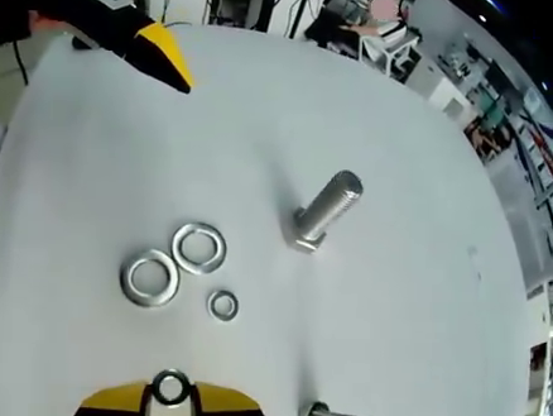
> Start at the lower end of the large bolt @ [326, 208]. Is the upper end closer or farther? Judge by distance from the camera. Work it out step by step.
Ends: upper [355, 175]; lower [295, 241]
Axis, lower to upper (right, down, forward): (0.38, -0.55, -0.75)
Result: closer
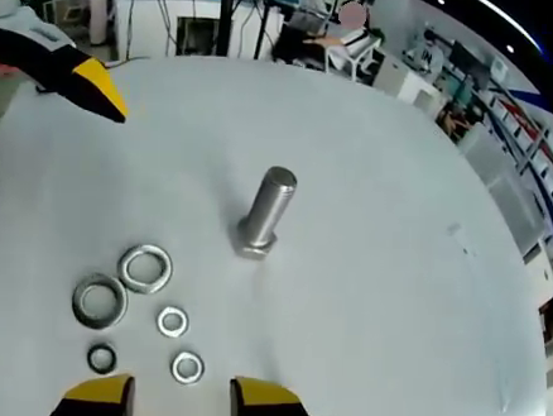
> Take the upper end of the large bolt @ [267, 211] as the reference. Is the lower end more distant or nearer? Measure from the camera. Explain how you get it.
Ends: lower [247, 254]; upper [285, 168]
Axis, upper to lower (right, down, forward): (-0.33, 0.67, 0.67)
Result: more distant
